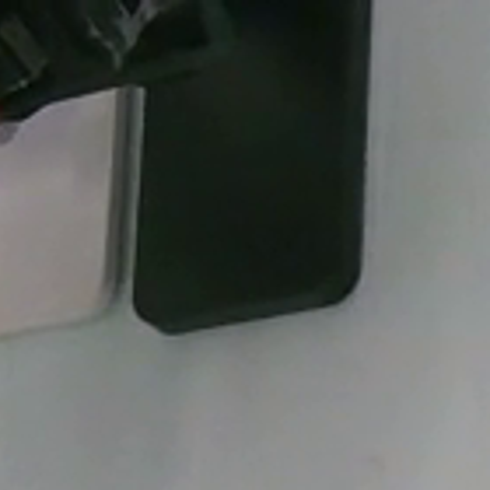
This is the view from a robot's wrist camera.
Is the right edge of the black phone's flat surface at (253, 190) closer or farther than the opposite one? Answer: closer
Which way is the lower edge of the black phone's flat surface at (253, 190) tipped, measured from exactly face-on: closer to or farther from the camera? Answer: closer
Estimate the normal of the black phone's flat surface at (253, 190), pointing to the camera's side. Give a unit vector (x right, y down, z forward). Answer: (-0.63, -0.37, -0.68)
